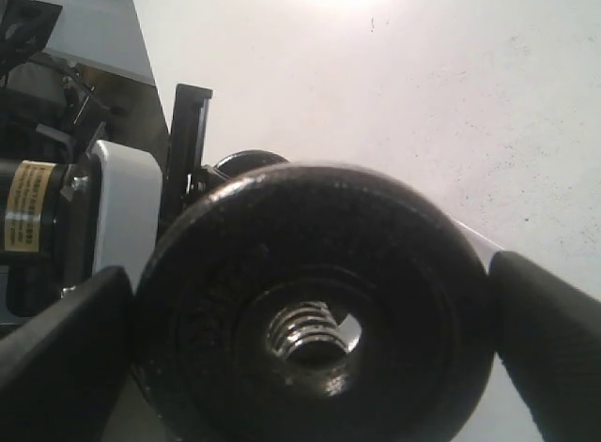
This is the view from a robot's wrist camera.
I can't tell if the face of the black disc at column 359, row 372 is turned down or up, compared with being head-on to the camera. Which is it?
Down.
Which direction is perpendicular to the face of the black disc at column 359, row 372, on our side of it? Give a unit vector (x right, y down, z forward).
(0.01, 0.18, -0.98)
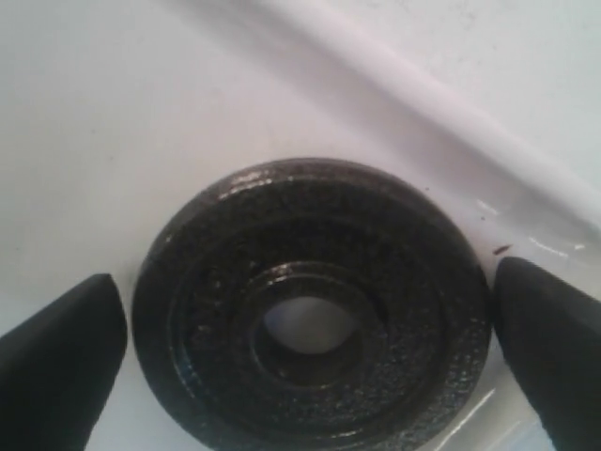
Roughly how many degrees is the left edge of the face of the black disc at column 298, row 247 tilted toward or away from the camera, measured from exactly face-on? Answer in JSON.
{"direction": "toward", "degrees": 1}
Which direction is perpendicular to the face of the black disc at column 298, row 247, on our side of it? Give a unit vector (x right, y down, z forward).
(0.02, 0.33, -0.94)
